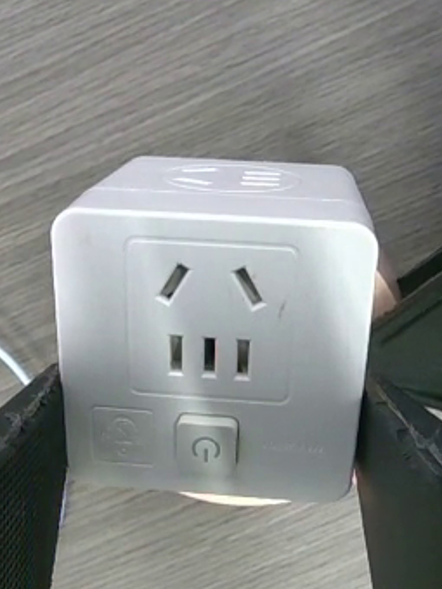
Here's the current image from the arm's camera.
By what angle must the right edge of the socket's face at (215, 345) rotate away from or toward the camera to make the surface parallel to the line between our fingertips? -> turn it away from the camera by 6°
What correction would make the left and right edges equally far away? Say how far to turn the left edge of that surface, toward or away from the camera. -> turn it toward the camera by 7°
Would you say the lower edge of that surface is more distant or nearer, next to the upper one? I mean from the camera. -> more distant
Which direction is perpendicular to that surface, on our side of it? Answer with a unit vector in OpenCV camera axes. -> [-0.11, 0.24, -0.97]
